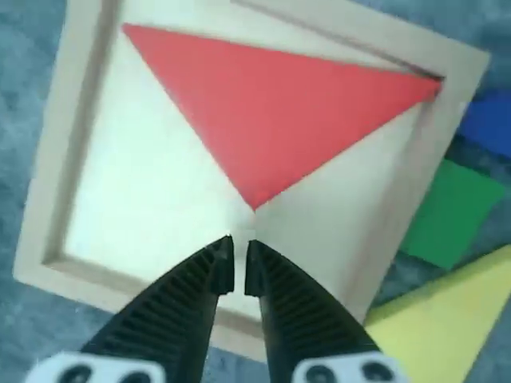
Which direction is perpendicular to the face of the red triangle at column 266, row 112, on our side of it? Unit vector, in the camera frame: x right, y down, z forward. (-0.03, 0.25, -0.97)
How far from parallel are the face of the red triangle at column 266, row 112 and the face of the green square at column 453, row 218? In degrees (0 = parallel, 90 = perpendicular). 3 degrees.
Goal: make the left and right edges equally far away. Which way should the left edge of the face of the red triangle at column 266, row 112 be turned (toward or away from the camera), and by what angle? 0 degrees.
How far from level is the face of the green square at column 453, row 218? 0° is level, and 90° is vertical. 1 degree.
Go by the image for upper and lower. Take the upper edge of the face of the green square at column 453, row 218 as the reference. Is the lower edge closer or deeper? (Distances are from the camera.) Deeper.
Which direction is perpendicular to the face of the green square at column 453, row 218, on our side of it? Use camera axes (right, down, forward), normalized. (-0.04, 0.29, -0.96)
